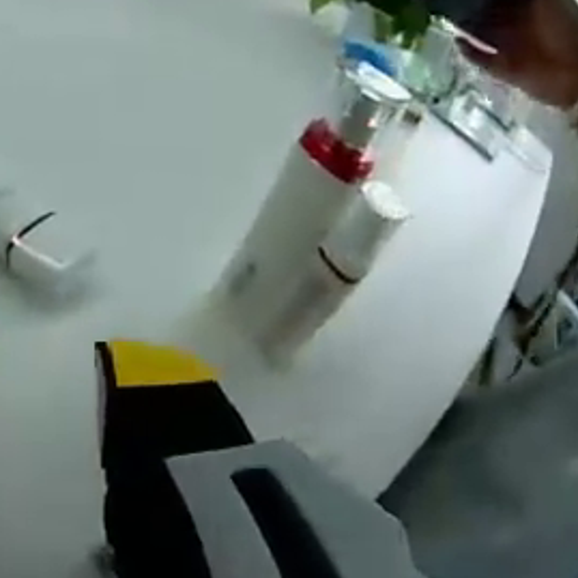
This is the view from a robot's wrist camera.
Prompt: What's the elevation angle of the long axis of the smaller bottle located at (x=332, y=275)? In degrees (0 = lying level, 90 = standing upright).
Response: 88 degrees

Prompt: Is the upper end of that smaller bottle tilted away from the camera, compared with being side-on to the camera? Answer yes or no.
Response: no

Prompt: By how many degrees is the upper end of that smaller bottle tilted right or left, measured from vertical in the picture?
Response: right by 36 degrees

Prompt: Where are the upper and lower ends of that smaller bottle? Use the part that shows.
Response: (x=390, y=187) and (x=265, y=356)

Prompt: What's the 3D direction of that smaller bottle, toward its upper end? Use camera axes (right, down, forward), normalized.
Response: (0.47, -0.64, -0.61)

